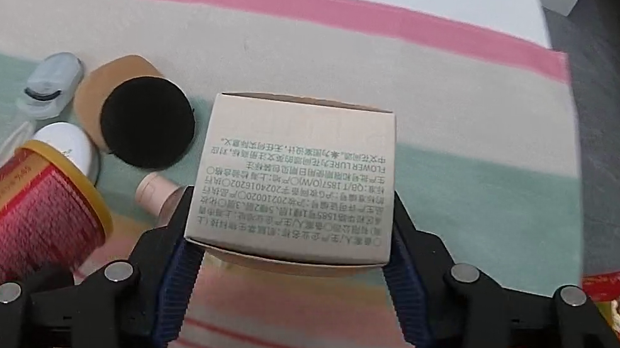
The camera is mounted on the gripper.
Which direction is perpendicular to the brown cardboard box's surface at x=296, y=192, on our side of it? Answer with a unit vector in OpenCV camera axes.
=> [0.01, -0.25, -0.97]
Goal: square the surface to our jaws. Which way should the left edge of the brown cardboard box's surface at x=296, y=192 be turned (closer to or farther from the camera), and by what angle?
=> turn it closer to the camera by 3 degrees
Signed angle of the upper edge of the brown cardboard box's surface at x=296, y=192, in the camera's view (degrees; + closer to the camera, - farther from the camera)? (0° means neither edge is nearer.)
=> -12
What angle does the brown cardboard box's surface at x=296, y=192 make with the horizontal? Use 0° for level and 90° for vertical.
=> 5 degrees
